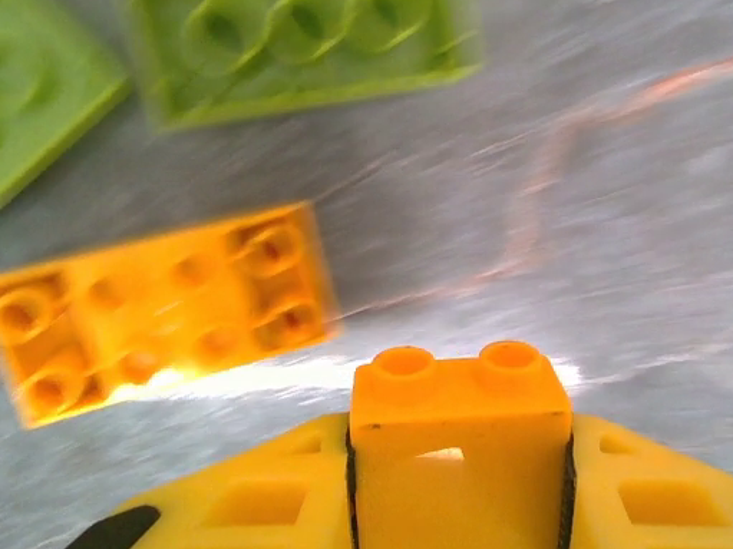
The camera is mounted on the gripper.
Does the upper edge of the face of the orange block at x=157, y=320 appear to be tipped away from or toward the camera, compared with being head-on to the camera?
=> Toward
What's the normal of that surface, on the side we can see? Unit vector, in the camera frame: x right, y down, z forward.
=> [0.13, 0.21, -0.97]
